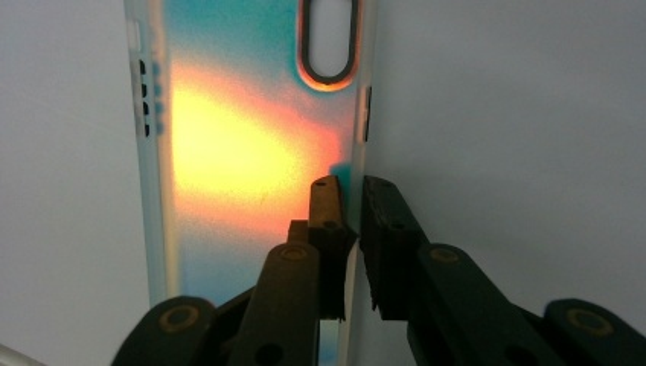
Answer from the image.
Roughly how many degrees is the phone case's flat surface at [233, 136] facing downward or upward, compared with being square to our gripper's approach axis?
4 degrees up.
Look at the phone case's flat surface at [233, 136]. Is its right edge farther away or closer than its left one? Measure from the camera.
Closer.
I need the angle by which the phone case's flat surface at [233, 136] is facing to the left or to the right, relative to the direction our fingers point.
10 degrees left.
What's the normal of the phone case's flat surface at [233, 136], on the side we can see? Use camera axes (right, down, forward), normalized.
x=-0.17, y=0.24, z=-0.96
